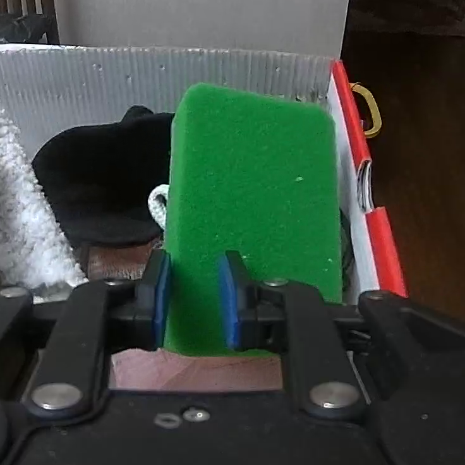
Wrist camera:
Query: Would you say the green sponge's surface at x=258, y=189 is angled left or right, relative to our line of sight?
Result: Right
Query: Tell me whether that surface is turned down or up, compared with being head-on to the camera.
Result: Up
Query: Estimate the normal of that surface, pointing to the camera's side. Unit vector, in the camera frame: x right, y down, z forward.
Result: [0.30, -0.25, -0.92]
